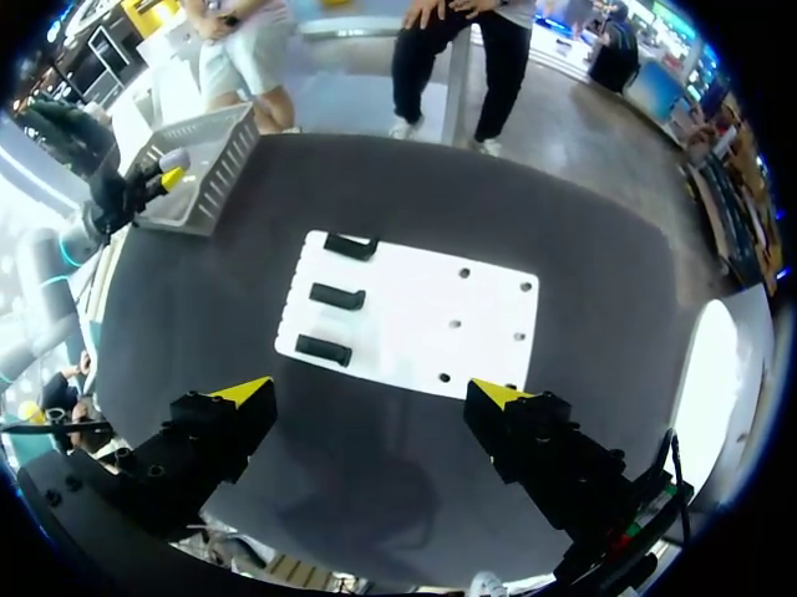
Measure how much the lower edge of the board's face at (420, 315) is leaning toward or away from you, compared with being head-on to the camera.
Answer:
Toward me by 7 degrees.
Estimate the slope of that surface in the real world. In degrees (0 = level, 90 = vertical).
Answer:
1 degree.
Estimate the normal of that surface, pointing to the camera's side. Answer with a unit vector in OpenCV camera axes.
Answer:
[-0.03, -0.19, -0.98]
